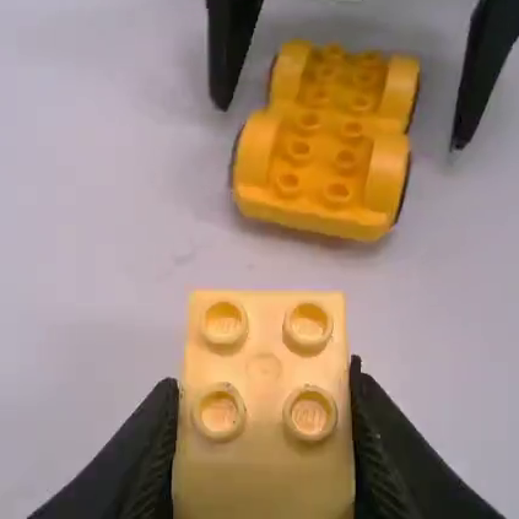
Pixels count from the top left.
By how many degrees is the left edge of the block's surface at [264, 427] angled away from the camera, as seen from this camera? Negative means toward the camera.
1

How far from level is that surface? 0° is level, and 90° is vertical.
14 deg

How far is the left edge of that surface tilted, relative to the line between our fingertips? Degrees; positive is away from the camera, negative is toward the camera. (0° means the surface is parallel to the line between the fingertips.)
1

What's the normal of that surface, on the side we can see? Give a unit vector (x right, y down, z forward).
x=-0.03, y=-0.35, z=-0.94

